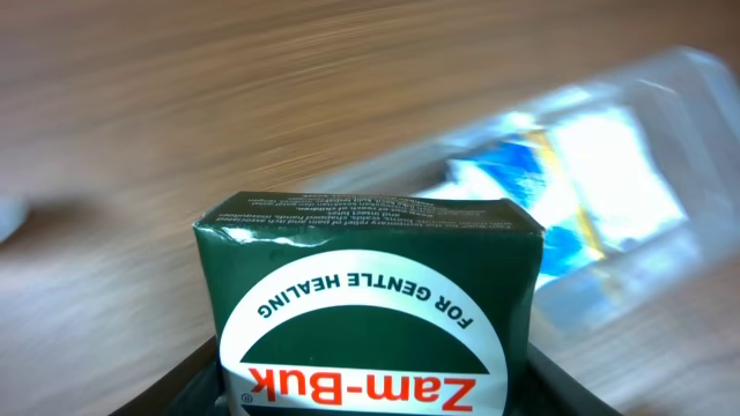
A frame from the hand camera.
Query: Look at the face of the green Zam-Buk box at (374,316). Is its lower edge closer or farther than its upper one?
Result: Farther
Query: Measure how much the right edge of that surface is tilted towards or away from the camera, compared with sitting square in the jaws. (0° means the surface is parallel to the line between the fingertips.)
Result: Towards by 3 degrees
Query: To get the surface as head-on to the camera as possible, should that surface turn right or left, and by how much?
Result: Turn it right by 3 degrees
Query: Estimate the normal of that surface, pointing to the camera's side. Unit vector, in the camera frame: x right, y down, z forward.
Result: [-0.06, 0.24, -0.97]
